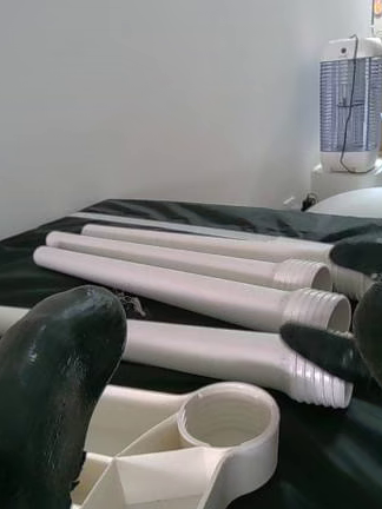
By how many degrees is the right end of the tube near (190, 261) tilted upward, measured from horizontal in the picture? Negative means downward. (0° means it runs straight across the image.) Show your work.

Ends: right (332, 284); left (46, 238)
Result: -9

